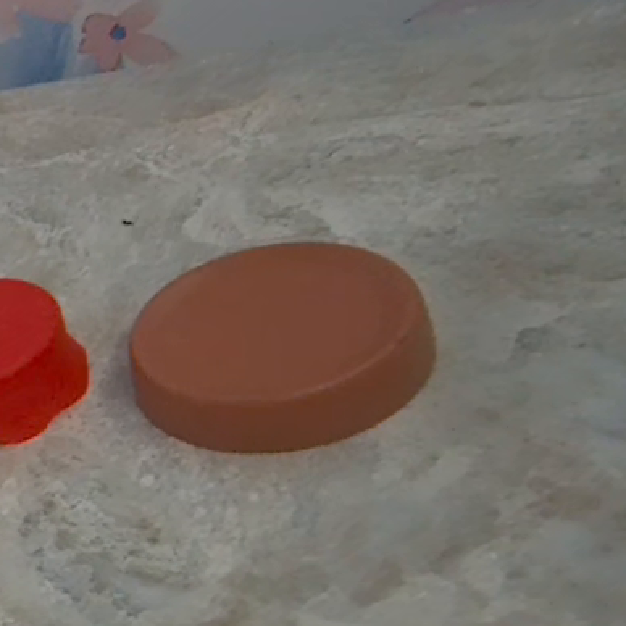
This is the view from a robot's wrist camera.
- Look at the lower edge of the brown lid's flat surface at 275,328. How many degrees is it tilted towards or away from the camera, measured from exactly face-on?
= 48° towards
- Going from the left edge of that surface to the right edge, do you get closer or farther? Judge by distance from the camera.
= closer
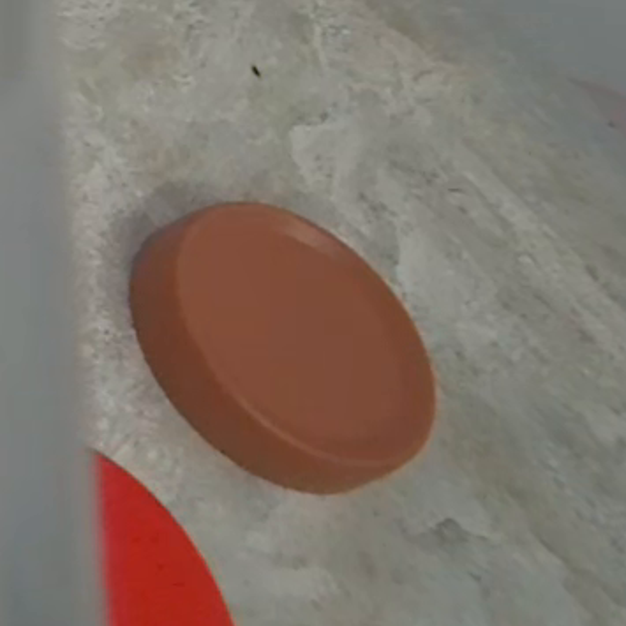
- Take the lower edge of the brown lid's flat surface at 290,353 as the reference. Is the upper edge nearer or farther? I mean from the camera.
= farther
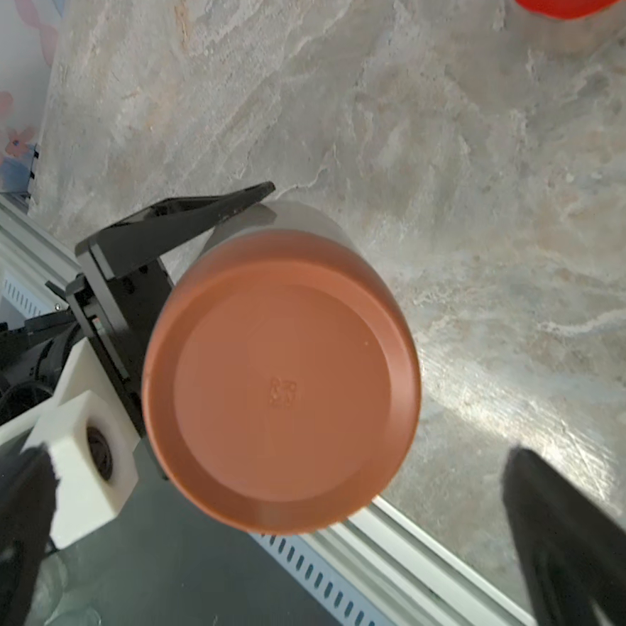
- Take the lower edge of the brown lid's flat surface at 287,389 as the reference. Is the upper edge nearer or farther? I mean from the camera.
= nearer
